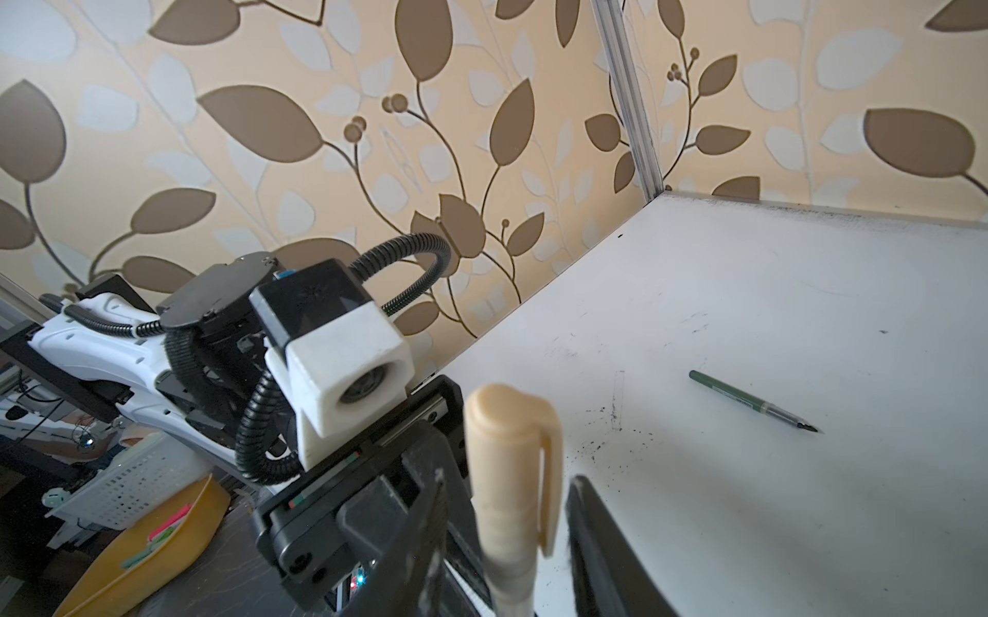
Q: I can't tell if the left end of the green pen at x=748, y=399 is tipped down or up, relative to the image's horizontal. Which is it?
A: Up.
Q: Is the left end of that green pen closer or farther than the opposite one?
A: Farther.
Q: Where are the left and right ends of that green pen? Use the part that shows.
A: x=689, y=372 and x=819, y=432
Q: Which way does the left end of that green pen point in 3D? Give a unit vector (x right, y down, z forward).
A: x=-0.49, y=-0.27, z=0.83
